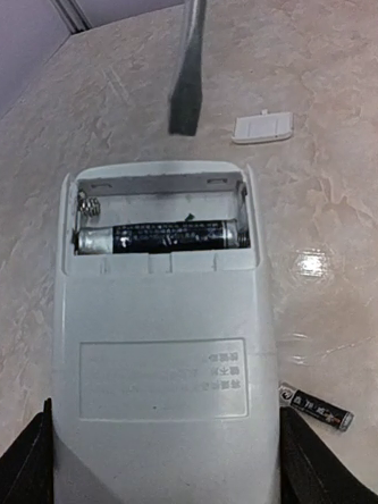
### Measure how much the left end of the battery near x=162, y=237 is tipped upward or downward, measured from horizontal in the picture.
3 deg down.

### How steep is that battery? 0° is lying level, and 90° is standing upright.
21 deg.

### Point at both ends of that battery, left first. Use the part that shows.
x=75, y=242 and x=248, y=233

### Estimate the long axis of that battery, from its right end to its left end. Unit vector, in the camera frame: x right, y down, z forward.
x=-1.00, y=0.05, z=-0.03

